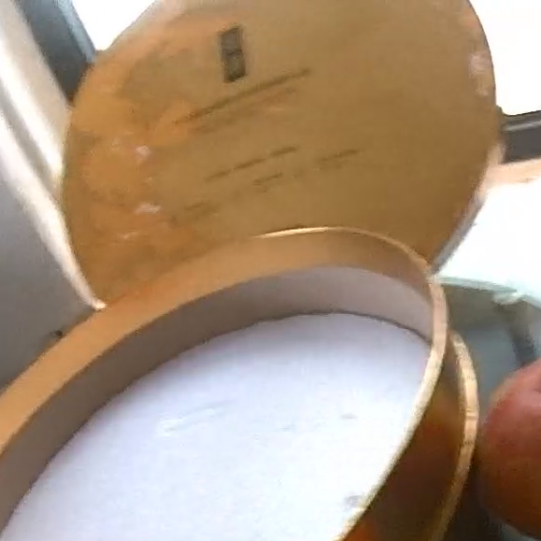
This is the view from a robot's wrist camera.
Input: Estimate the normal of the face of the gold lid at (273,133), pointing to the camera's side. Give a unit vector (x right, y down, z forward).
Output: (-0.44, -0.04, -0.90)
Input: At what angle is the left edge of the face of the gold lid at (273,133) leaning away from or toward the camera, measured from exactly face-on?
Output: 27° away.
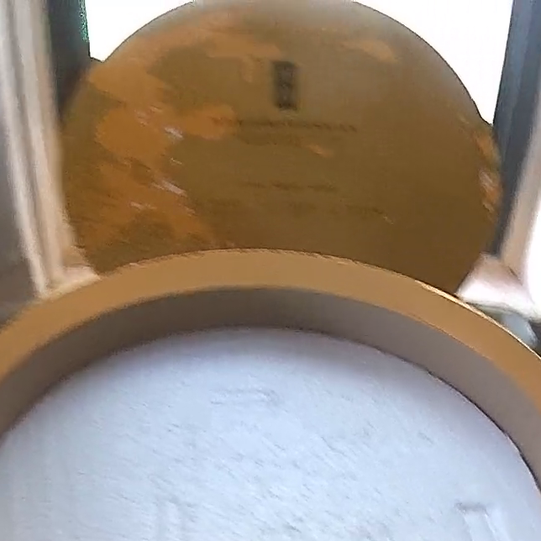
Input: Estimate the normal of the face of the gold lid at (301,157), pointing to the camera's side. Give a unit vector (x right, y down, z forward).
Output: (0.08, -0.13, -0.99)
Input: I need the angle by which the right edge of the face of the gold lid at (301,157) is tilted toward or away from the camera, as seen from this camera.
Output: 8° away.
